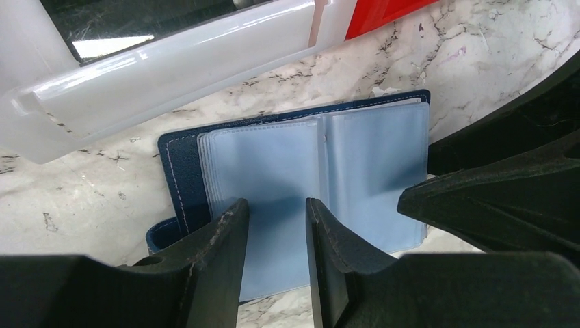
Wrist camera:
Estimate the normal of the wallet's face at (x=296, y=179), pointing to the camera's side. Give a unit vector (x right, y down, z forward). x=0.32, y=0.21, z=-0.92
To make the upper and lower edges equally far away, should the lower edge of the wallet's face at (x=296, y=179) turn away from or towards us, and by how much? turn it towards us by 16°
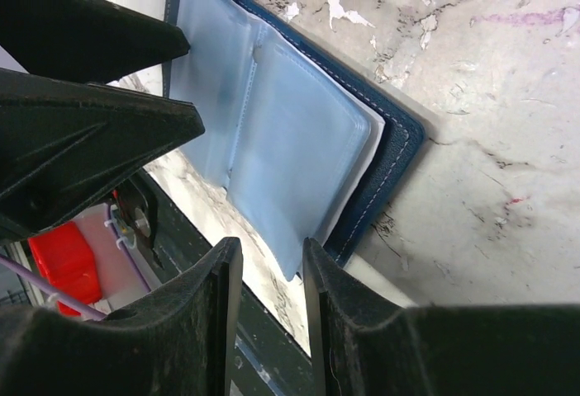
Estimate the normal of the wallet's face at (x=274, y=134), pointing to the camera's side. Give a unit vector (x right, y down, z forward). x=-0.74, y=0.28, z=-0.61
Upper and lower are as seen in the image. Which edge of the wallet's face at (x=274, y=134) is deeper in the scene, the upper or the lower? lower
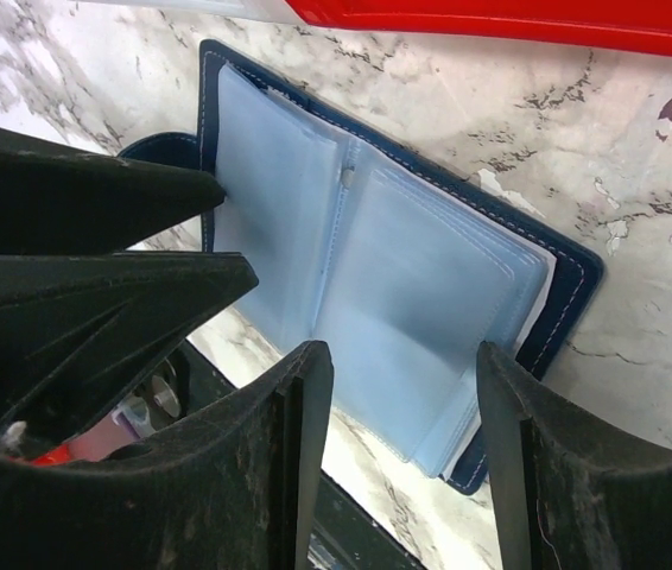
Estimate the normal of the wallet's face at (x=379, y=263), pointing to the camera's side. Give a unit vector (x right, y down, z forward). x=-0.69, y=0.34, z=-0.64
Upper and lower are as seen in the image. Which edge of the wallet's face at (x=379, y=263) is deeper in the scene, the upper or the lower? lower
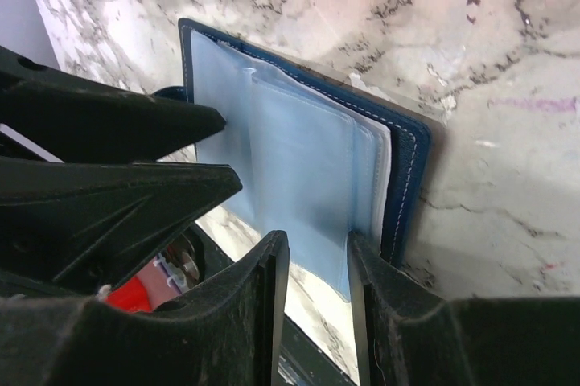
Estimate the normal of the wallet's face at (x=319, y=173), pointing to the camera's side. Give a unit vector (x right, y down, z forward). x=-0.72, y=0.37, z=-0.58
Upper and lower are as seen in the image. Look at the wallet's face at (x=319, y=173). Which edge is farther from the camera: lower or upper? lower
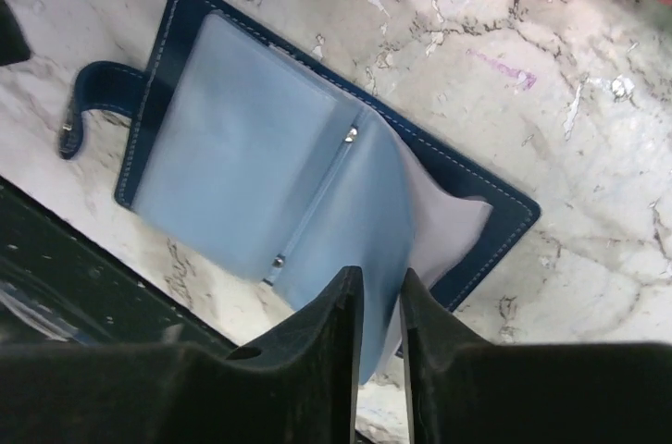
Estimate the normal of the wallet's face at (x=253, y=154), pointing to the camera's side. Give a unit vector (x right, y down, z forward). x=-0.29, y=0.38, z=-0.88
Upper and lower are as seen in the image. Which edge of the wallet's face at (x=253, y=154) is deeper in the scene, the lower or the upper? lower
